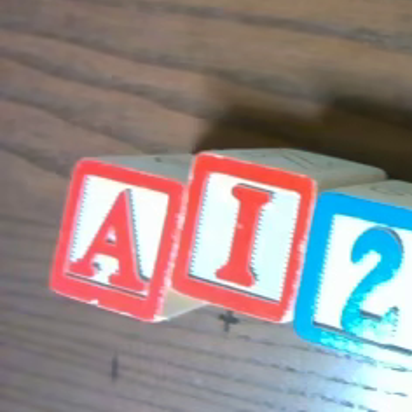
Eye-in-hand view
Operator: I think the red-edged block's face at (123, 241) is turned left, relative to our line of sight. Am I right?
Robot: yep
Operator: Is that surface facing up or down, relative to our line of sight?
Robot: down
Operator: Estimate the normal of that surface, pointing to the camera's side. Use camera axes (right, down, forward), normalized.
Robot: x=-0.69, y=0.07, z=-0.72
